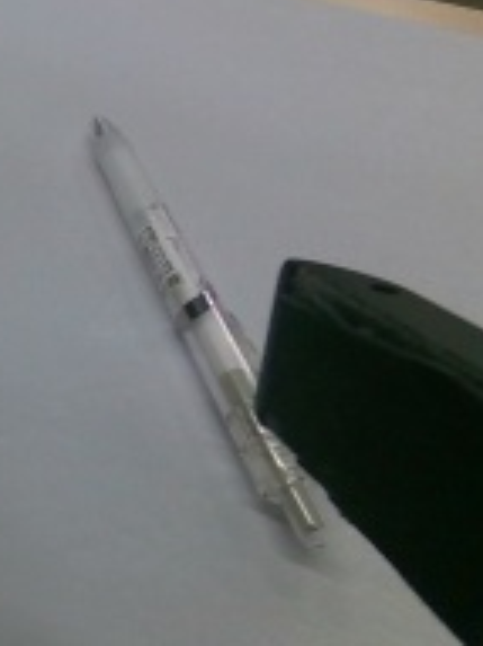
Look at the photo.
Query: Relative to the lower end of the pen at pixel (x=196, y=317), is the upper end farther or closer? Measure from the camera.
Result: farther
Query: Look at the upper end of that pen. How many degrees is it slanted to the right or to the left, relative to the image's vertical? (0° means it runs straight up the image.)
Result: 27 degrees left
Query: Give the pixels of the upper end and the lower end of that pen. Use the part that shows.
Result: (x=96, y=119) and (x=312, y=548)
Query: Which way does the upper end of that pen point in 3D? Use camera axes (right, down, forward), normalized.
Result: x=-0.36, y=-0.74, z=0.56
